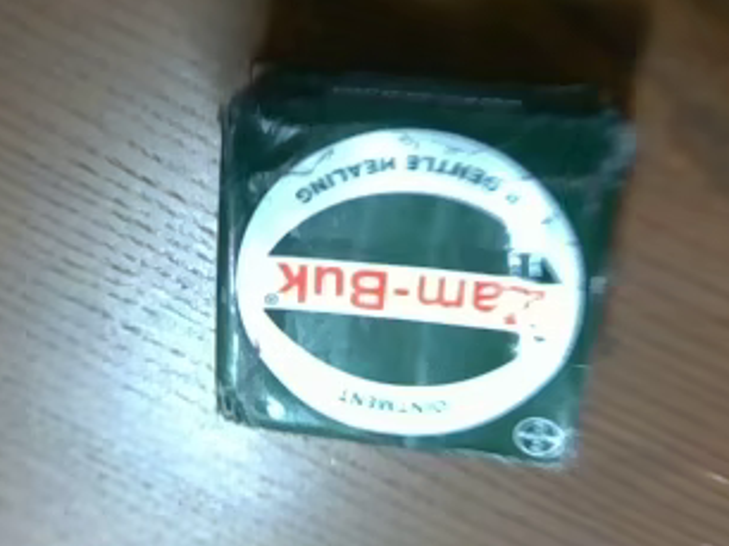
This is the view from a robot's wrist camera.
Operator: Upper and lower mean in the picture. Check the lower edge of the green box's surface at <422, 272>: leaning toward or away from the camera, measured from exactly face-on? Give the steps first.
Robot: Normal (right, down, forward): [-0.07, 0.45, -0.89]
Result: away
